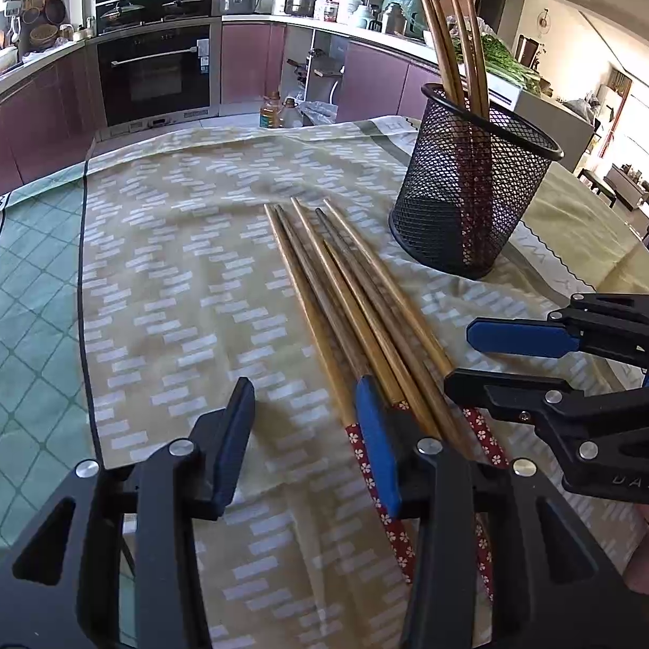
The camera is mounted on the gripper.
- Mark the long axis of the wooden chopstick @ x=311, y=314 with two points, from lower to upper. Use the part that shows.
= x=354, y=424 and x=268, y=204
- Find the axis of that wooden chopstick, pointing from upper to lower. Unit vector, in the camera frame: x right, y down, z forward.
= (0.33, 0.81, -0.49)
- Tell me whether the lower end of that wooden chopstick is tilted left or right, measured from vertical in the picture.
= Right
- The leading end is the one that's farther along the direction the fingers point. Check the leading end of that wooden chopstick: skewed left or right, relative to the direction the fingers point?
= Left
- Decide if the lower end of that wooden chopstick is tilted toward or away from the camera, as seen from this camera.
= Toward the camera
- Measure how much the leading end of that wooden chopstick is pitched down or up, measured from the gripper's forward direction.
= Up by 38 degrees
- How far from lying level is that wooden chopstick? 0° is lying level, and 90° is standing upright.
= 0 degrees
